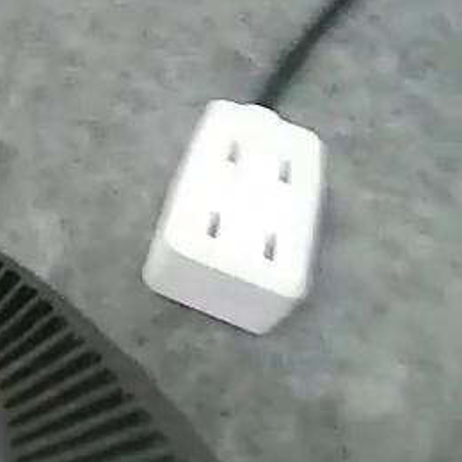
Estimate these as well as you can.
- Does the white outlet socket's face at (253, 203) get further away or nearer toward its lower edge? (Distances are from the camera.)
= nearer
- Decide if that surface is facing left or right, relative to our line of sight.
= right
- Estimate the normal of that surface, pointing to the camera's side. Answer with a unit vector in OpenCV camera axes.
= (0.31, -0.52, -0.79)
